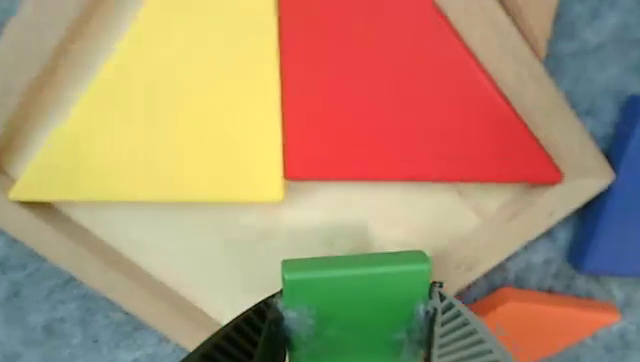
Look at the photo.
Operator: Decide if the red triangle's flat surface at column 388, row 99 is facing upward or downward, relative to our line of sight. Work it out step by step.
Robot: Normal (right, down, forward): [0.01, 0.39, -0.92]
Result: down
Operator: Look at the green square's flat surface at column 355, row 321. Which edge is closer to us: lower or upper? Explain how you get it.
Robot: Normal (right, down, forward): [0.00, 0.36, -0.93]
Result: upper
